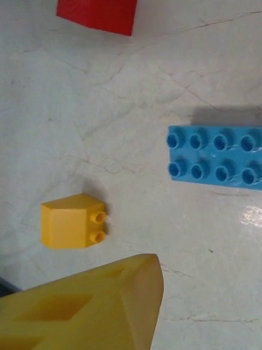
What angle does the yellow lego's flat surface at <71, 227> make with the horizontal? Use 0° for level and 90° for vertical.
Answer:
44 degrees.
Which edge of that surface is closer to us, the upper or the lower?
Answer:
The upper edge.
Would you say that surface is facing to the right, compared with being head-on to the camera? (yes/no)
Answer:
No.
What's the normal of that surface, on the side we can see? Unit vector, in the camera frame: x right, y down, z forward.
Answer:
(-0.10, 0.33, -0.94)
